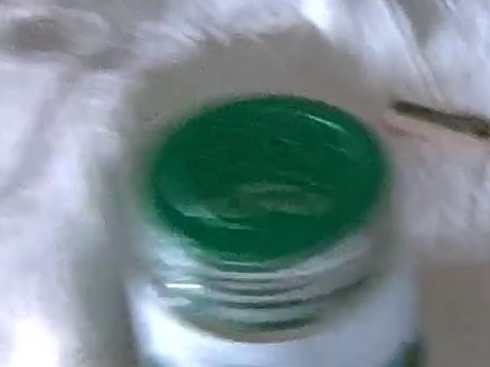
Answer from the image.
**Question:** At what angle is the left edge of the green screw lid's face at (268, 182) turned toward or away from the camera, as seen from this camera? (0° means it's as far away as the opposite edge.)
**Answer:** 2° away

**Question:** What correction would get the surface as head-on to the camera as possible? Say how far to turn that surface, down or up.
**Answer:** Turn it 47° down

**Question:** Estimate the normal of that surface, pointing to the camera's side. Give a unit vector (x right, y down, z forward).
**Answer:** (-0.05, -0.72, -0.69)

